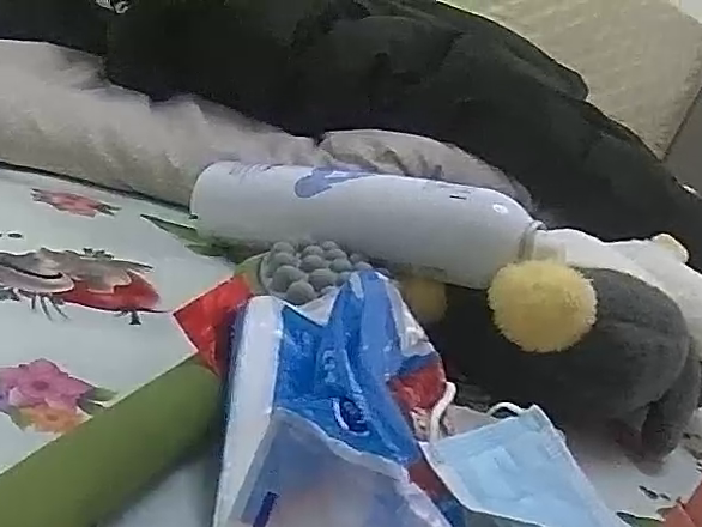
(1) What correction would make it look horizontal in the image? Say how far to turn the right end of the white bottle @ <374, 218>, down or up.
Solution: Turn it up by 10°.
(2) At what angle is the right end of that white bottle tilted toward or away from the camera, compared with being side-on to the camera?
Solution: Toward by 28°.
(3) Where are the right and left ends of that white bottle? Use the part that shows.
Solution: <555, 257> and <191, 193>
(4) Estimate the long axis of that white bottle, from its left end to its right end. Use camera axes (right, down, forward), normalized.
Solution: (0.86, 0.17, -0.47)
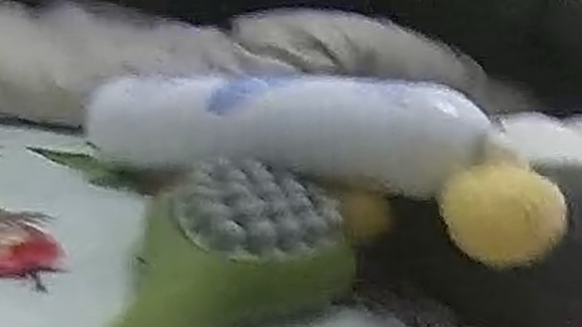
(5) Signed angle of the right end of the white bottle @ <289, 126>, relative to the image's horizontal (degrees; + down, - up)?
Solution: 3
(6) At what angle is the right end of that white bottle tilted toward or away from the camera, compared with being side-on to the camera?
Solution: Toward by 29°.
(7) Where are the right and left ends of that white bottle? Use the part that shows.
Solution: <491, 148> and <86, 123>
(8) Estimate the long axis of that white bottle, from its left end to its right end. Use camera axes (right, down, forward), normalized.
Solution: (0.88, 0.08, -0.47)
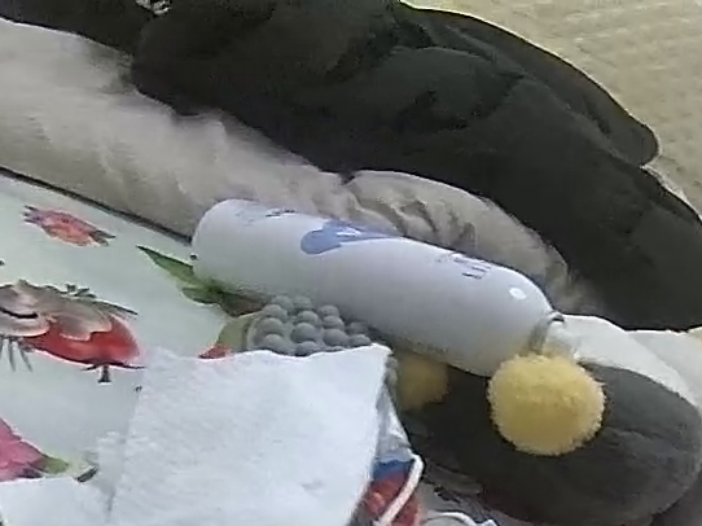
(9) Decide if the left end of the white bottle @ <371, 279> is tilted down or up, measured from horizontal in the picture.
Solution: Up.
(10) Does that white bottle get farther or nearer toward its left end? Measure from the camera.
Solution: Farther.
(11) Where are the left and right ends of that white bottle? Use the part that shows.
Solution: <194, 228> and <544, 343>
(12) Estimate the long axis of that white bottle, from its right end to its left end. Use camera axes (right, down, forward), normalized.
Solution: (-0.81, -0.27, 0.53)
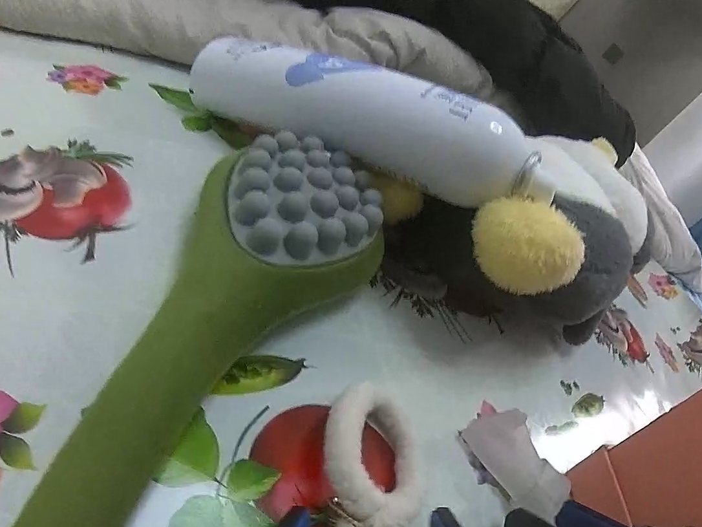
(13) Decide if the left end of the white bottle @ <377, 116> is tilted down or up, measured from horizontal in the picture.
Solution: Up.
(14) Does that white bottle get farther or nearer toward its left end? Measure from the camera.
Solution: Farther.
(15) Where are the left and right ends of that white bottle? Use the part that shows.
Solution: <193, 64> and <552, 197>
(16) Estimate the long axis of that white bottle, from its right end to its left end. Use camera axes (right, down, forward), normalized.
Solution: (-0.85, -0.44, 0.30)
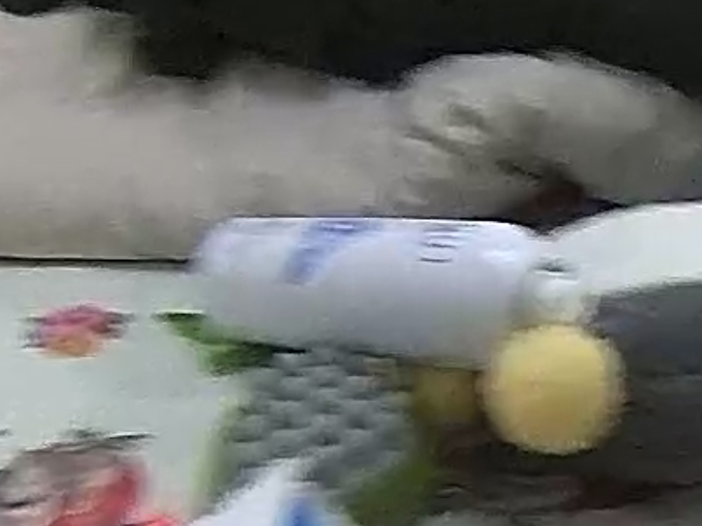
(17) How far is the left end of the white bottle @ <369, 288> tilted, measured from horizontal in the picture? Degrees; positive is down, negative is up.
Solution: -3
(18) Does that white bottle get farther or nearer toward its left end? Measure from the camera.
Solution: Farther.
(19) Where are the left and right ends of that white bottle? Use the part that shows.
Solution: <189, 281> and <553, 299>
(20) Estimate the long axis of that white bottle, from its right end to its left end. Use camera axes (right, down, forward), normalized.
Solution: (-0.68, -0.04, 0.73)
